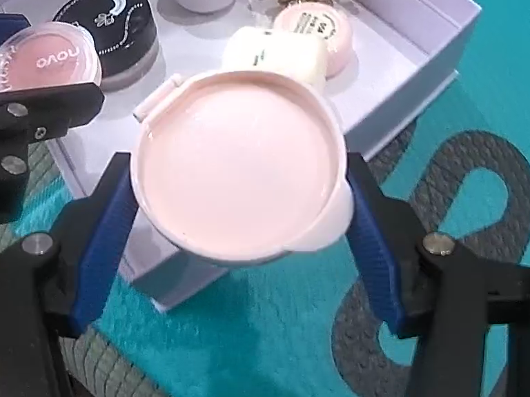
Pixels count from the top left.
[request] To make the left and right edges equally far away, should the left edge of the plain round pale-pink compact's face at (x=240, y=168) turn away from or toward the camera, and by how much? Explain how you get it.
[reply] Normal (right, down, forward): x=0.01, y=-0.24, z=-0.97
Result: turn it toward the camera by 3 deg
